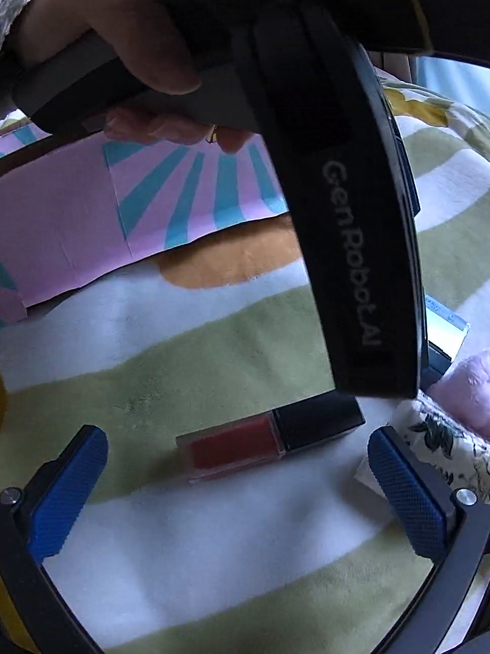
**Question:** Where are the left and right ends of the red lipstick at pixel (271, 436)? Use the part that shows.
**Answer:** (182, 464) and (358, 402)

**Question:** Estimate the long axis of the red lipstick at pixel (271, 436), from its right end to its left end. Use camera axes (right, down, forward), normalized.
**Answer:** [-0.94, 0.28, -0.17]

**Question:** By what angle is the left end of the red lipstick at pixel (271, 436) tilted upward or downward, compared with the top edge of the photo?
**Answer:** Down by 19 deg

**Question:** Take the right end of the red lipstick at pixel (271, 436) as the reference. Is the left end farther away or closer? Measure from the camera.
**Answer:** Closer

